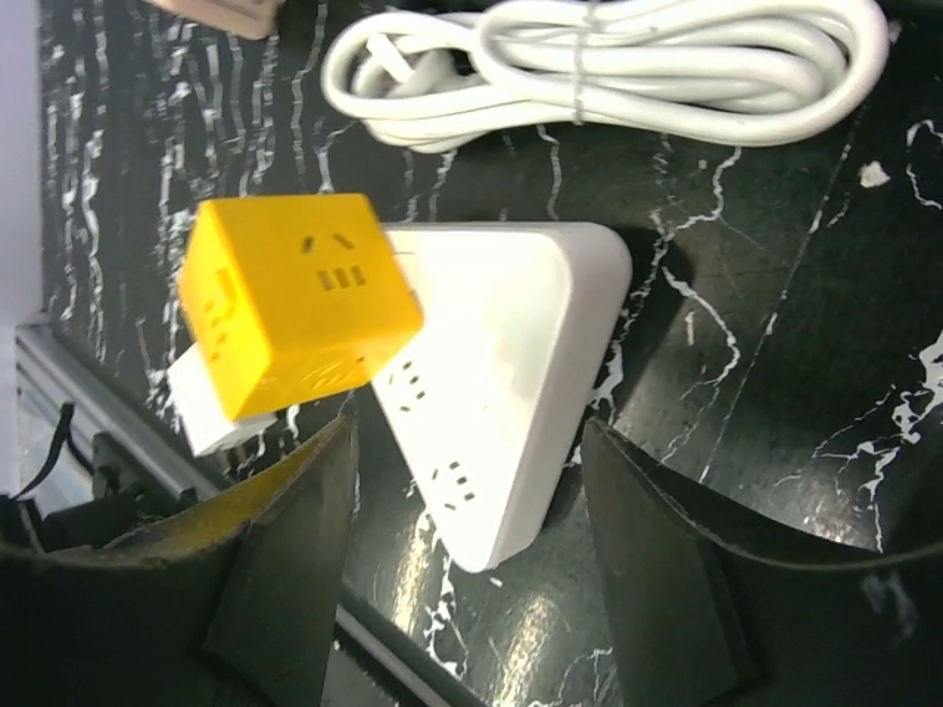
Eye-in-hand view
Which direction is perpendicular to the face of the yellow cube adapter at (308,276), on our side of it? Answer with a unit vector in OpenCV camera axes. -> [0.52, -0.42, -0.74]
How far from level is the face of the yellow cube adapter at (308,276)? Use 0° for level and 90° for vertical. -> 77°.
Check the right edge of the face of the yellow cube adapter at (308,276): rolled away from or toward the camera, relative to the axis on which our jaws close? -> Away from the camera.
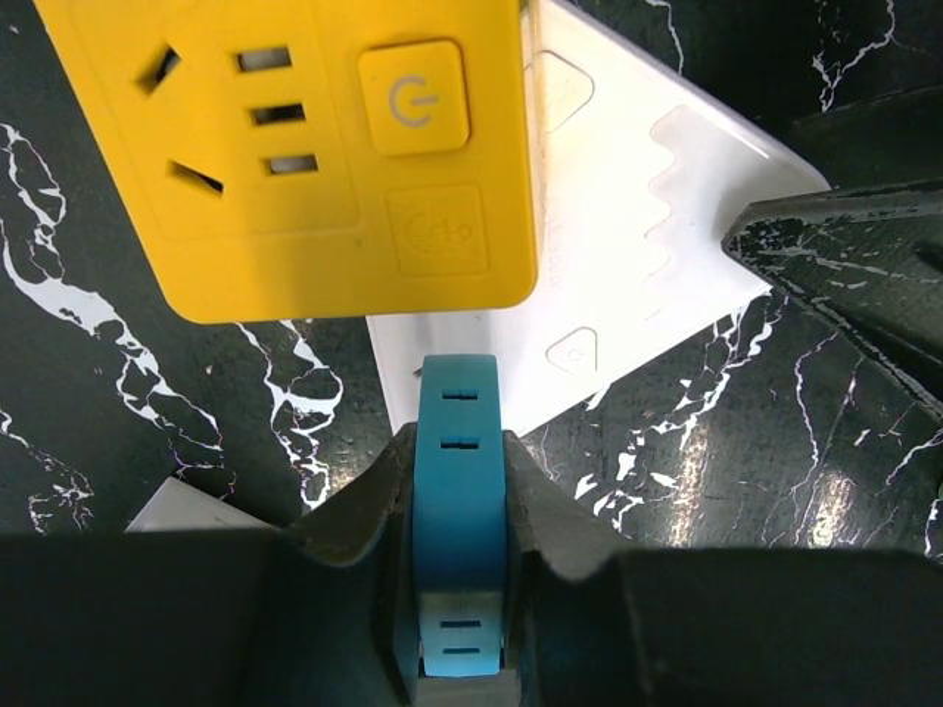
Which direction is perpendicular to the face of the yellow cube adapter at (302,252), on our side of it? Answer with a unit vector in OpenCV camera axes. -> [-0.07, 0.54, -0.84]
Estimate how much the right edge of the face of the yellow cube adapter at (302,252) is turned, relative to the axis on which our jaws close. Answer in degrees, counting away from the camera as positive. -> -4
